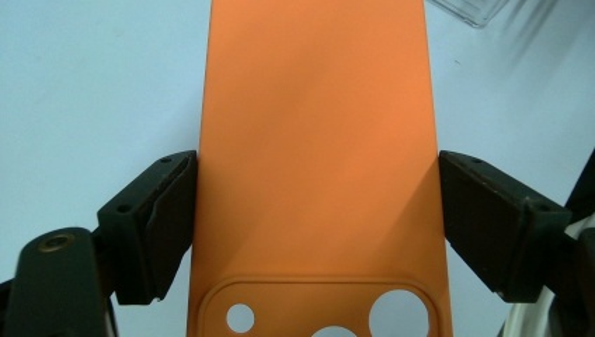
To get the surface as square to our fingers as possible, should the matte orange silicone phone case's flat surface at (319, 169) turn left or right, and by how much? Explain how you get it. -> Normal (right, down, forward): x=0.02, y=-0.18, z=-0.98
Fingers: x=0.00, y=-0.30, z=0.95
Result: turn it left by 1°
